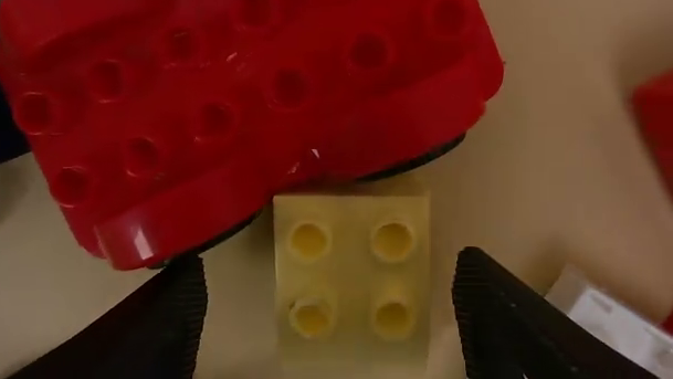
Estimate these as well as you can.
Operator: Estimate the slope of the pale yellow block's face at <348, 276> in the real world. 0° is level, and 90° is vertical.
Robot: 3 degrees.
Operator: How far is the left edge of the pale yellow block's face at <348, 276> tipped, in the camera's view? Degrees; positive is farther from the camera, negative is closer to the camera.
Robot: 1
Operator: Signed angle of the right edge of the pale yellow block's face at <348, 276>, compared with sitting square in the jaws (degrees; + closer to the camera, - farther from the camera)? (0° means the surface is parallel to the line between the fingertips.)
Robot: 3
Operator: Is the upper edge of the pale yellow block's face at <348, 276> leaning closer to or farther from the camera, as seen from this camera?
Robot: Closer.
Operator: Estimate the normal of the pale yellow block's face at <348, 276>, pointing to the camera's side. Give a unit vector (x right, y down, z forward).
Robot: (-0.04, 0.20, -0.98)
